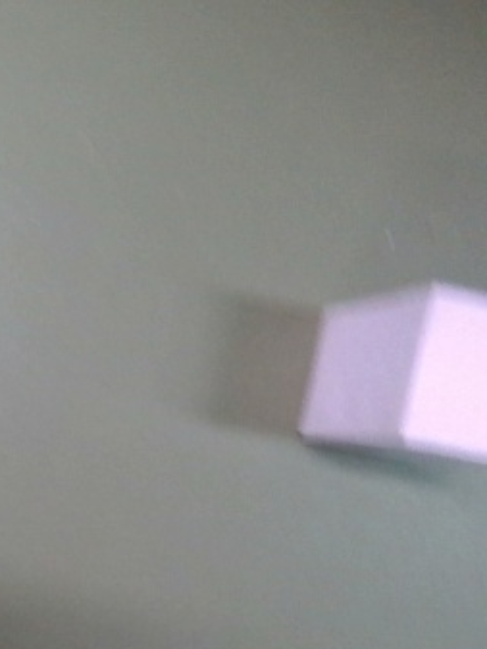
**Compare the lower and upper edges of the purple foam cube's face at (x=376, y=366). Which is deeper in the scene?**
upper

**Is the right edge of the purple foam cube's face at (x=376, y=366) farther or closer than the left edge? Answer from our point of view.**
closer

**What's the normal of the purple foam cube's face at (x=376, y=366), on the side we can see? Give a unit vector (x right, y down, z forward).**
x=-0.90, y=-0.19, z=-0.40

